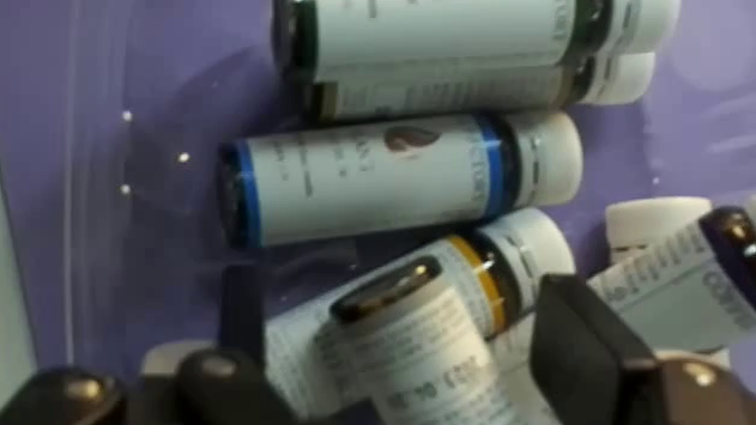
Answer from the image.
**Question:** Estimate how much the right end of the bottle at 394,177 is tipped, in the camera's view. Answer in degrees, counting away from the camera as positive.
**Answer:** 15

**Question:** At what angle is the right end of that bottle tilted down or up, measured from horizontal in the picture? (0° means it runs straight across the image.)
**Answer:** 6 degrees up

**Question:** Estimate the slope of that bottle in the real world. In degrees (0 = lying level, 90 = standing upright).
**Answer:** 1 degree

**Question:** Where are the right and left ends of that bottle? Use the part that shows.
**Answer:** 582,157 and 218,195

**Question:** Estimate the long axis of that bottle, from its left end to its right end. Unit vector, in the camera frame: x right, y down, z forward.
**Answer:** [0.97, -0.10, 0.22]

